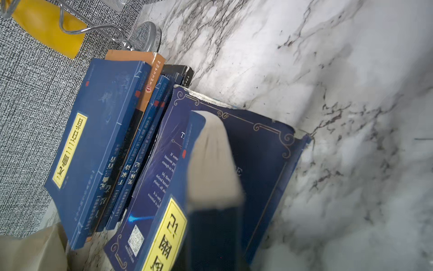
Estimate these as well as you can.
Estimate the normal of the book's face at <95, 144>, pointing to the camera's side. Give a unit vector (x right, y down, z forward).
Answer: x=-0.44, y=-0.22, z=-0.87
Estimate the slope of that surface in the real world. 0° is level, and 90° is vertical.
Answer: 9°
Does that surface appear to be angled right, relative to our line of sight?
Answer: no
